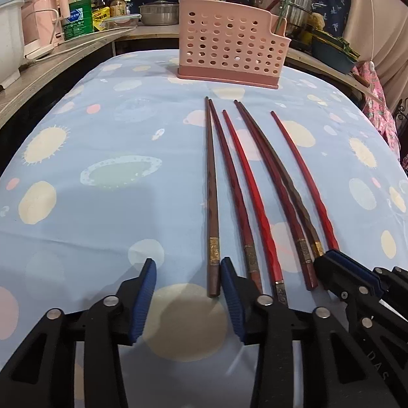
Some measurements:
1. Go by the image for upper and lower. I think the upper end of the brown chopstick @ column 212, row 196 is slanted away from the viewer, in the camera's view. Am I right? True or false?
True
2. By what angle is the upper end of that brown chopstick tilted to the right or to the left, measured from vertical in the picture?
To the left by 2 degrees
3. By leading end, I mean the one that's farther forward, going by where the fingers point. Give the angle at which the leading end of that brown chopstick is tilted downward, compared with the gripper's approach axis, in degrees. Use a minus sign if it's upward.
-44
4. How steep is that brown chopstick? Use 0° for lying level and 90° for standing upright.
0 degrees
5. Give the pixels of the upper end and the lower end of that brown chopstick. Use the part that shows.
column 206, row 97 and column 213, row 297
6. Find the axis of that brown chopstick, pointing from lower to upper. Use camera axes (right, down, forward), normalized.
x=-0.01, y=-0.84, z=0.54
